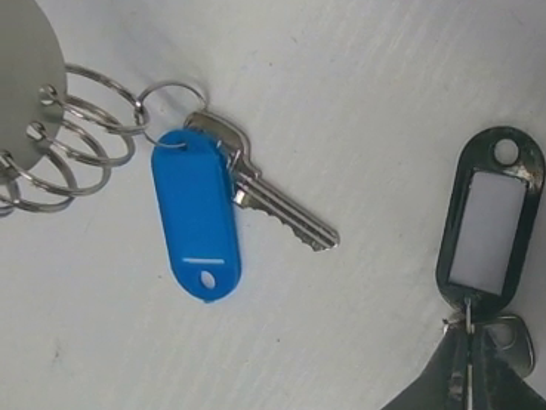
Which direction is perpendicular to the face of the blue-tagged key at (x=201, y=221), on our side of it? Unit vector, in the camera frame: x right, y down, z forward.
[-0.45, 0.24, -0.86]

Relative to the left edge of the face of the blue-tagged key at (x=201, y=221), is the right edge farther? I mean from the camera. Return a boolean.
False

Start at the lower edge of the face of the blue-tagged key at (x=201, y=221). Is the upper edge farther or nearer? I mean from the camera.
Nearer.

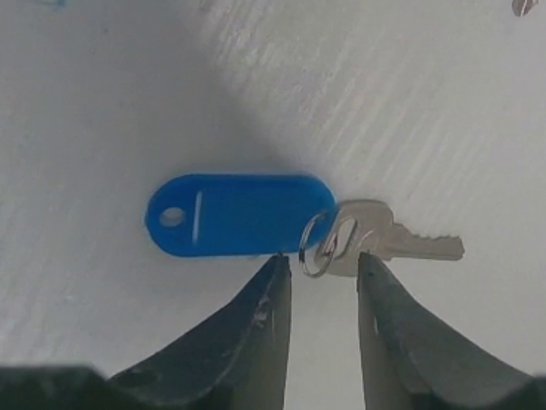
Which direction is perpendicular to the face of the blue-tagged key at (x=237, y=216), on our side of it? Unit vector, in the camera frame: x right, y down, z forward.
[0.30, 0.45, -0.84]

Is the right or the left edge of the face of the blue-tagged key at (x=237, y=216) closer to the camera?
The left edge.

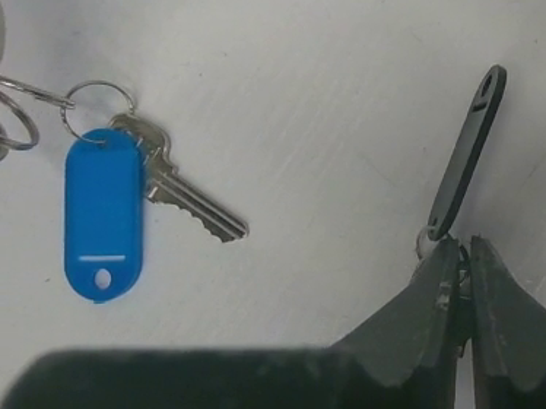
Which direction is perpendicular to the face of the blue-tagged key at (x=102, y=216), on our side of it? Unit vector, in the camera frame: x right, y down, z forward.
[-0.33, -0.03, -0.94]

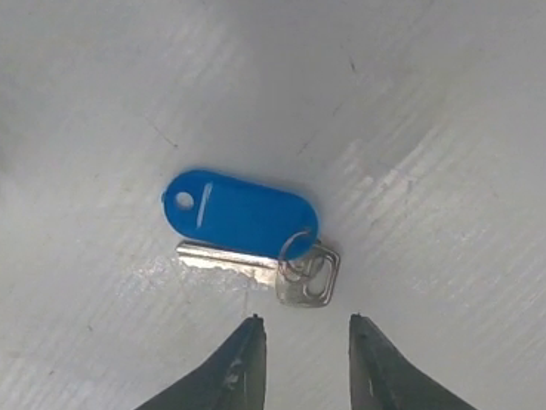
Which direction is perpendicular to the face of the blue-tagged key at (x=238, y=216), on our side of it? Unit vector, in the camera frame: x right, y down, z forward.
[-0.03, 0.21, -0.98]

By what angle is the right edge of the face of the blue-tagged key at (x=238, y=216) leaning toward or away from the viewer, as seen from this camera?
Toward the viewer by 5°.

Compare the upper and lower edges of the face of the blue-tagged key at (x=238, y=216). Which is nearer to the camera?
The upper edge.

